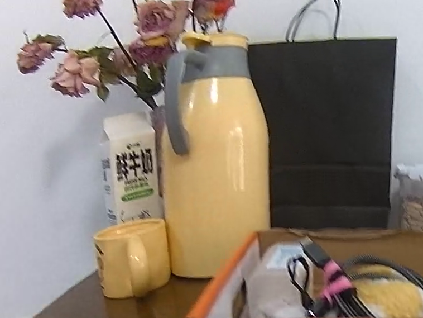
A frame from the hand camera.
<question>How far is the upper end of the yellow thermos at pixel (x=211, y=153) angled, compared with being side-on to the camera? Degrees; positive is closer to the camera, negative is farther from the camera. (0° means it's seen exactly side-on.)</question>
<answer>-4</answer>
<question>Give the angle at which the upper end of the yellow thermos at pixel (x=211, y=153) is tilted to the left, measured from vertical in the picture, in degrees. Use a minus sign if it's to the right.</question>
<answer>1</answer>
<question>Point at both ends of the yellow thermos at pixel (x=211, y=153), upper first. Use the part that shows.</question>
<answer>(x=215, y=32) and (x=219, y=276)</answer>
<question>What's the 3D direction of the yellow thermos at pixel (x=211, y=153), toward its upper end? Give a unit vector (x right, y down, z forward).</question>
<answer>[-0.07, -1.00, 0.05]</answer>
